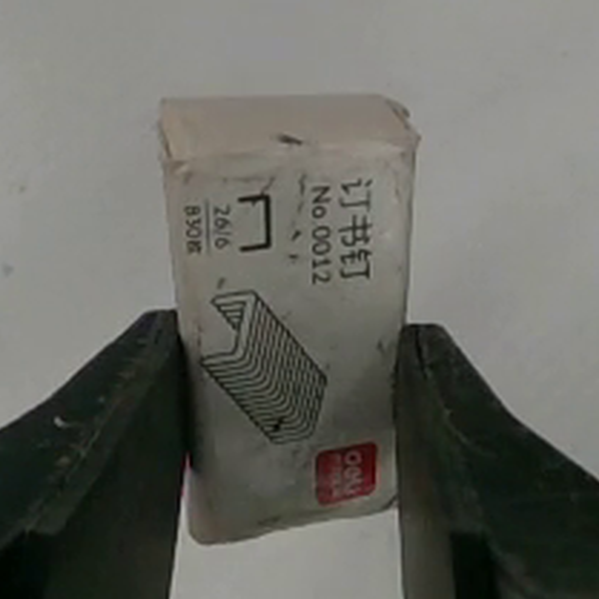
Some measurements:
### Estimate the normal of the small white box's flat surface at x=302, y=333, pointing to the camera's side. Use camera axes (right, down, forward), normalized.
x=0.21, y=0.42, z=-0.88

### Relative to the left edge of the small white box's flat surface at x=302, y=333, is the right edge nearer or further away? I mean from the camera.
further away

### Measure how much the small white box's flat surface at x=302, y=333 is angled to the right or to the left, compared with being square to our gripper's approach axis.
15 degrees right

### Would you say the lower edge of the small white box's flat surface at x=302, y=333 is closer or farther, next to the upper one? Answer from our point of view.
farther

